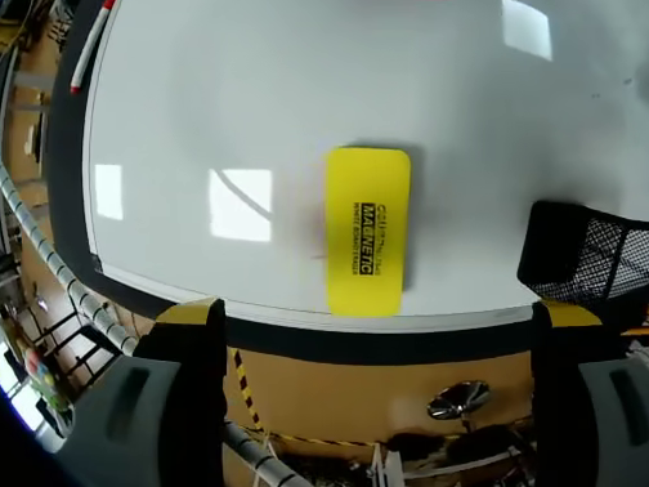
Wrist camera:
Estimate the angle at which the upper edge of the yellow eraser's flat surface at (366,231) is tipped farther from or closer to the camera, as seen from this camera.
15 degrees closer.
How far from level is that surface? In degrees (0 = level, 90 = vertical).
1 degree.
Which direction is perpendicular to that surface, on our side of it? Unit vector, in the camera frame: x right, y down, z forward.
[-0.14, 0.31, -0.94]
